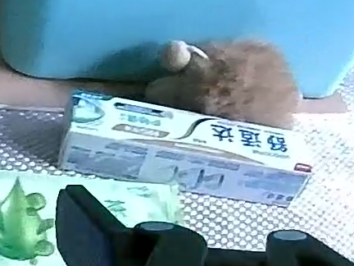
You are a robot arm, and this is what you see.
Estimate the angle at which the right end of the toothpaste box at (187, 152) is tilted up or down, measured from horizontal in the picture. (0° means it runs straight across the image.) down by 12 degrees
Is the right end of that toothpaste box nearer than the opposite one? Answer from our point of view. no
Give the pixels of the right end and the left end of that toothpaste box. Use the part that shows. (310, 177) and (63, 124)
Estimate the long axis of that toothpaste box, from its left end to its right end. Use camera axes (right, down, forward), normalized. x=0.94, y=0.21, z=0.27
